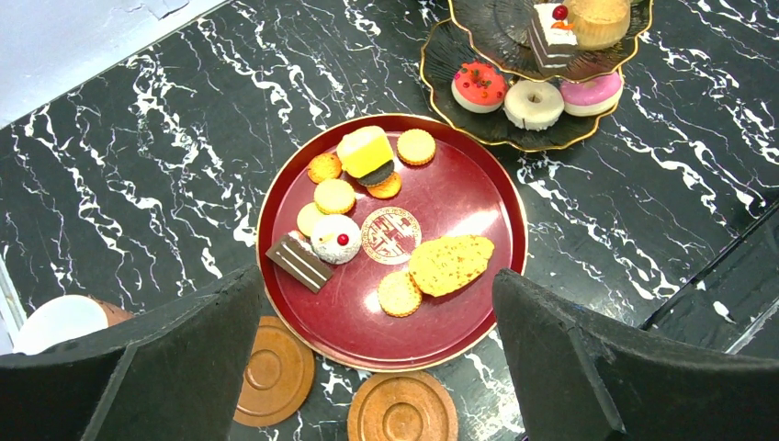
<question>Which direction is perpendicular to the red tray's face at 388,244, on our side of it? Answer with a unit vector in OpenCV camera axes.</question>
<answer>x=-0.03, y=-0.35, z=-0.94</answer>
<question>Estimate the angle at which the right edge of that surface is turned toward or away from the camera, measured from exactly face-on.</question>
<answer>toward the camera by 2 degrees</answer>
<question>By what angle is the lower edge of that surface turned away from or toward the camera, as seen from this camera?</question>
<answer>toward the camera by 17 degrees</answer>
